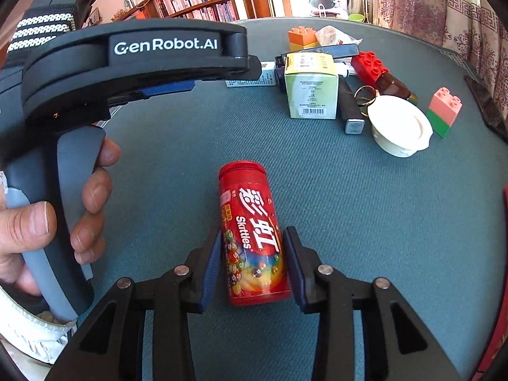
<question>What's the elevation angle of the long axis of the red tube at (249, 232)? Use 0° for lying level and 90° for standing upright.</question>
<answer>0 degrees</answer>
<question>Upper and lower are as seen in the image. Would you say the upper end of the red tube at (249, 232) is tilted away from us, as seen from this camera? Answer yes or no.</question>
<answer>yes</answer>
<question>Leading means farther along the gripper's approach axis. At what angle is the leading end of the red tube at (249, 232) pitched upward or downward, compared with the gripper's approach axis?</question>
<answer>up by 42 degrees</answer>
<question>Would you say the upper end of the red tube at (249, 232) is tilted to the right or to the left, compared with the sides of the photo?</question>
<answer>left</answer>
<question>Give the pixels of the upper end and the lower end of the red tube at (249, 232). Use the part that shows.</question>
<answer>(239, 160) and (260, 303)</answer>
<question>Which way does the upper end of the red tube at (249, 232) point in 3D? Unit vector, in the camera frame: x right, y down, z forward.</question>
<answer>(-0.15, -0.85, 0.50)</answer>
